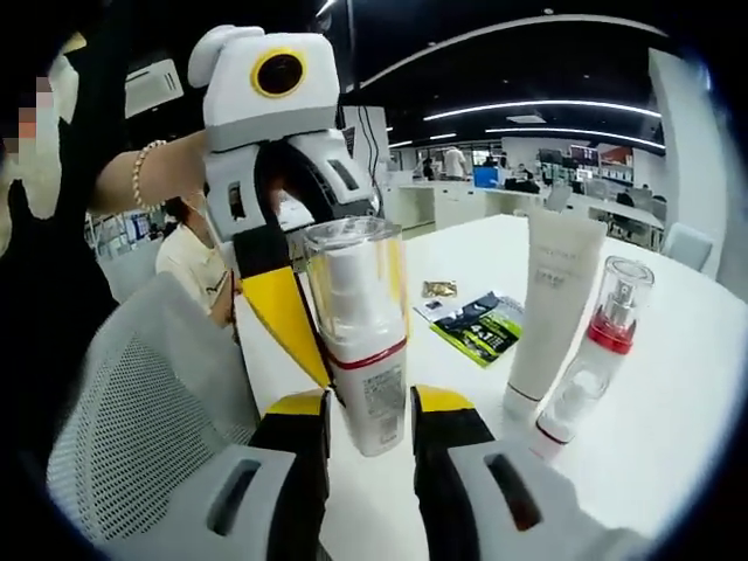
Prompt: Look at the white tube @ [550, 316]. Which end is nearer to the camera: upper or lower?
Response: The upper end.

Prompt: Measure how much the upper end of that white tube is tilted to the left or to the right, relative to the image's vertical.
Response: To the right by 12 degrees.

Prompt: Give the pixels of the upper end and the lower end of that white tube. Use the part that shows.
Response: [562, 211] and [518, 417]

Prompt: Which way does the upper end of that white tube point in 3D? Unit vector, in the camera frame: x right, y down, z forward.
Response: [-0.10, -0.94, -0.33]

